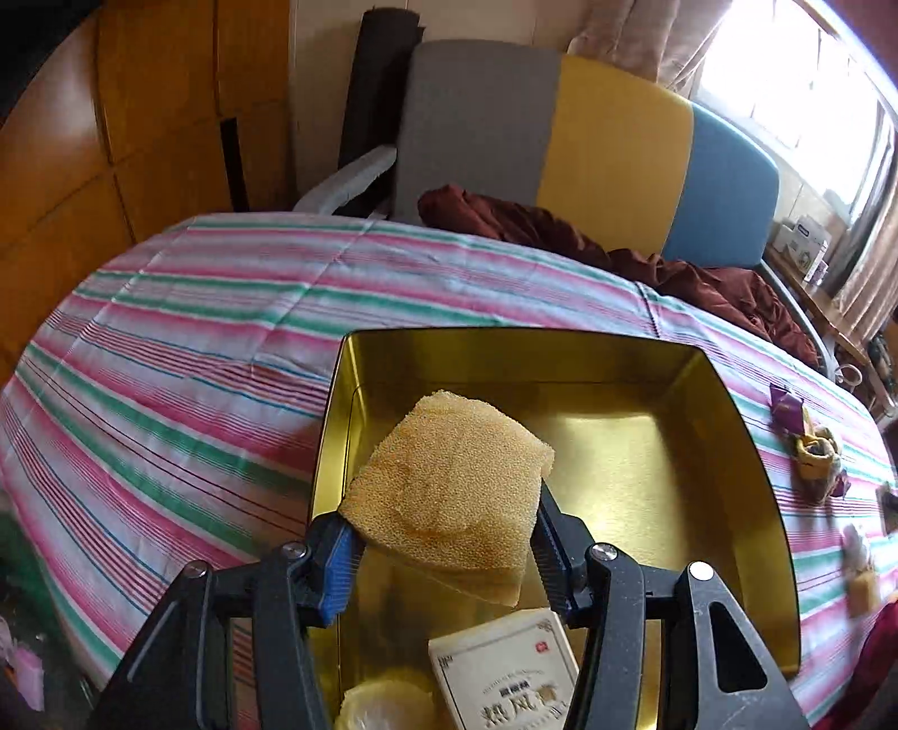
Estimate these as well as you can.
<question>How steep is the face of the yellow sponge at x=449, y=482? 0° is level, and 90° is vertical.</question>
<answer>11 deg.</answer>
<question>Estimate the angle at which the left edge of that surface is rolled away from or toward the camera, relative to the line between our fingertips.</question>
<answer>Away from the camera by 2 deg.</answer>
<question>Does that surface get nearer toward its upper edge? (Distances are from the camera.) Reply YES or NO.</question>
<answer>NO</answer>
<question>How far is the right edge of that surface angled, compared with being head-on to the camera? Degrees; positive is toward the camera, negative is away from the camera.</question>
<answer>1</answer>
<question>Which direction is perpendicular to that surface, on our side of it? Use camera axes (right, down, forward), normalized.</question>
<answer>[-0.01, -0.78, -0.62]</answer>
